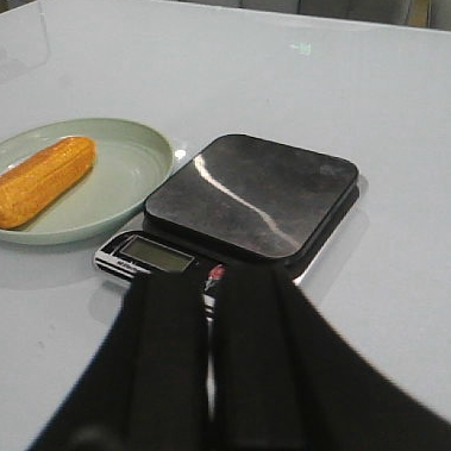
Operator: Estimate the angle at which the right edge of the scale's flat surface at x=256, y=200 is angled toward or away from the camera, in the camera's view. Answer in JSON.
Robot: {"direction": "toward", "degrees": 3}
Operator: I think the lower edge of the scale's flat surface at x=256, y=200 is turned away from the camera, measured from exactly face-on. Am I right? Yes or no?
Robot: No
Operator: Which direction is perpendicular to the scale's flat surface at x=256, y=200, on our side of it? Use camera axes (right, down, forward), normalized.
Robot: [-0.06, -0.78, -0.62]
